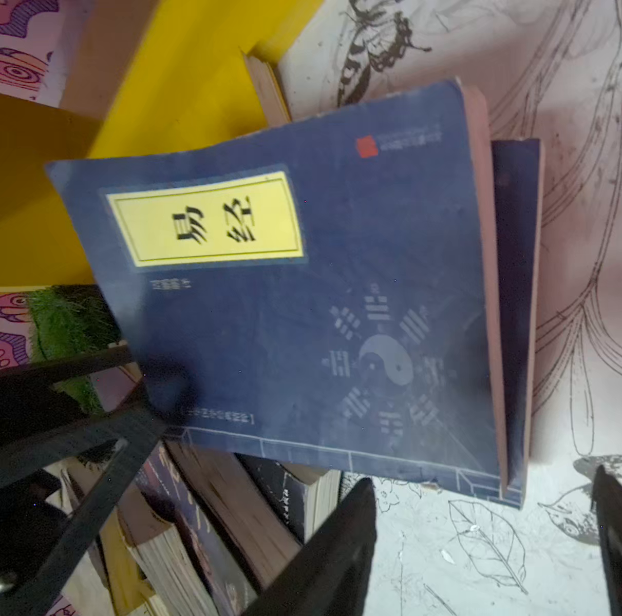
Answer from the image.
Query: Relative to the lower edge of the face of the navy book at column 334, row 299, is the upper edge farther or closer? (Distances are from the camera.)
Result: Closer
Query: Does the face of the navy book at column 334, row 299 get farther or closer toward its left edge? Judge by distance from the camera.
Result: Farther
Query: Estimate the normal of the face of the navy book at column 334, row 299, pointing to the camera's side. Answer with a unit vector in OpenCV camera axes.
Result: (-0.69, 0.24, -0.69)
